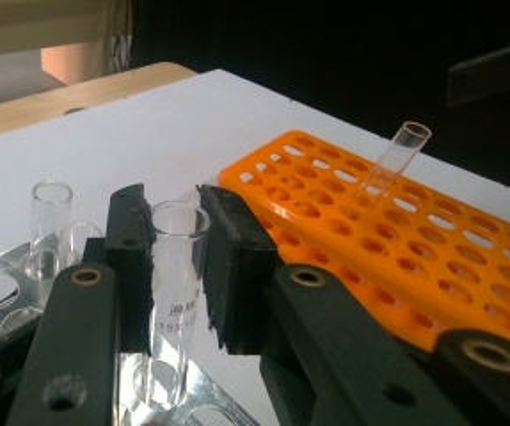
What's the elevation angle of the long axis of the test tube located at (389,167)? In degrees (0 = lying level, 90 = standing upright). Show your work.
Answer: Ends: upper (419,124); lower (361,207)
Axis, lower to upper (right, down, forward): x=0.26, y=-0.67, z=-0.69
Up: x=0.28, y=-0.76, z=-0.58
Result: 82 degrees.
